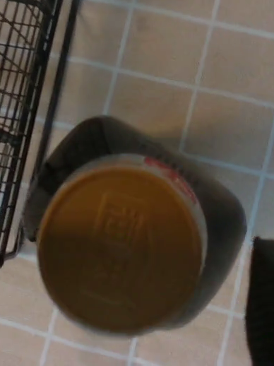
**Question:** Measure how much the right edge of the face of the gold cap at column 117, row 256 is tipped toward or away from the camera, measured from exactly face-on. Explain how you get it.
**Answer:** Normal (right, down, forward): (-0.08, -0.01, -1.00)
Result: Toward by 7°.

